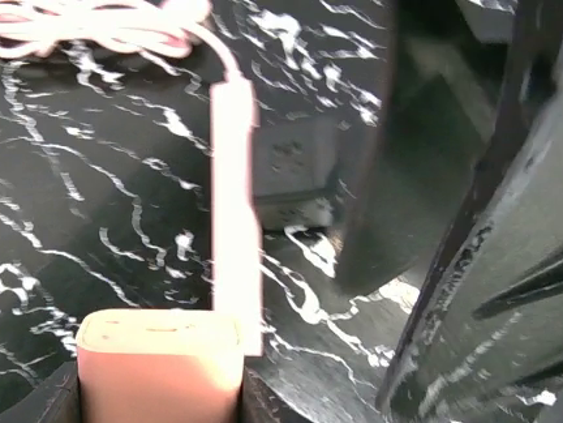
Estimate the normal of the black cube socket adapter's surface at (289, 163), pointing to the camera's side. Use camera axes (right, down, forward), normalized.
(-0.13, -0.40, -0.91)
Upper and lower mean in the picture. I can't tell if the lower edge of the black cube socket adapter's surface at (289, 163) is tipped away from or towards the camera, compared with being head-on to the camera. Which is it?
Towards
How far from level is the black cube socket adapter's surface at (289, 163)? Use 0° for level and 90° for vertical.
18°
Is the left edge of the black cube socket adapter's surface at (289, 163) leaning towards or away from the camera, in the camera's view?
Away
